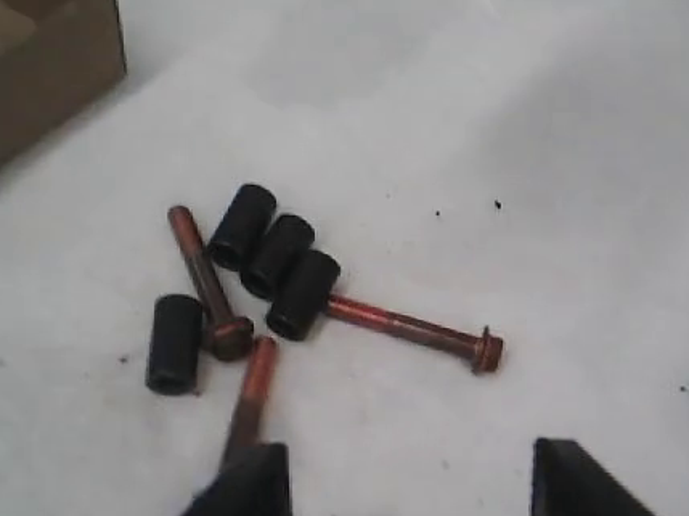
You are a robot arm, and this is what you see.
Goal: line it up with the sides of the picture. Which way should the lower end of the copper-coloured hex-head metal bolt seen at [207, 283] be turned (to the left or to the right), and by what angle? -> turn it 23° to the left
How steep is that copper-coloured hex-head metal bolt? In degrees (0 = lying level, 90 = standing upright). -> 2°
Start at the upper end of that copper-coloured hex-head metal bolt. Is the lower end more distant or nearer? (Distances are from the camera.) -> nearer
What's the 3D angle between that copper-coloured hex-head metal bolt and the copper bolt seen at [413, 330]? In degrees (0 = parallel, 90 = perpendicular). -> 49°
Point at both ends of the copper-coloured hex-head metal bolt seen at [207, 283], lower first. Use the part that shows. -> [238, 359] and [175, 206]
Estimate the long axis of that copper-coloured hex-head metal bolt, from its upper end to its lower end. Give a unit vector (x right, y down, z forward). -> x=0.40, y=0.76, z=-0.52
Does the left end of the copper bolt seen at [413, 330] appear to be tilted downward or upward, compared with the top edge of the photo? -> upward
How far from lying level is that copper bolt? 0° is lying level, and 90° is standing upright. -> 1°
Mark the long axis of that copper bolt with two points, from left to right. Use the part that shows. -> [327, 303] and [501, 357]
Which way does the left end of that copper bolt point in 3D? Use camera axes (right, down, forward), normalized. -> x=-0.95, y=-0.29, z=0.13
